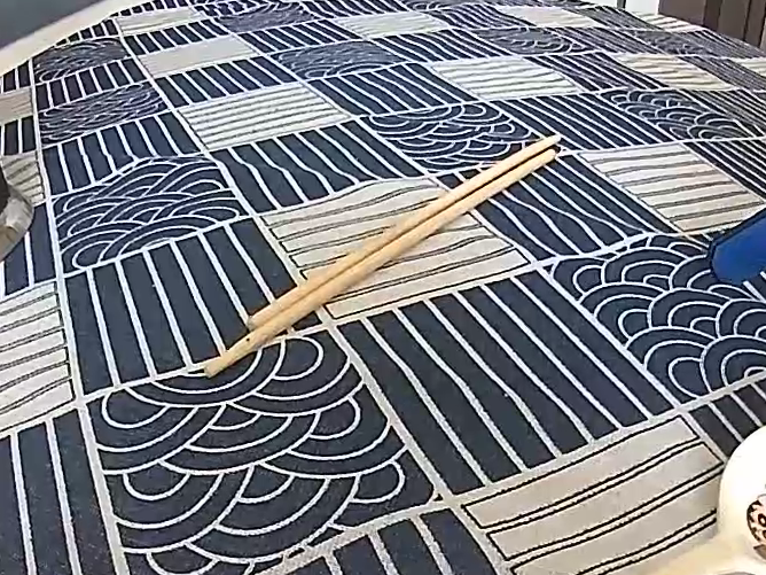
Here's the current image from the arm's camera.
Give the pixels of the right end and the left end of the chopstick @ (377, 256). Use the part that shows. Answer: (554, 146) and (206, 376)
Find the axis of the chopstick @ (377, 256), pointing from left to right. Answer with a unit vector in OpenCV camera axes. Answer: [0.61, -0.44, 0.65]
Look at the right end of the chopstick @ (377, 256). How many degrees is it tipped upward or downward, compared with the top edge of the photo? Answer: 33 deg up
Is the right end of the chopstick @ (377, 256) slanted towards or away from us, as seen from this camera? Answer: away
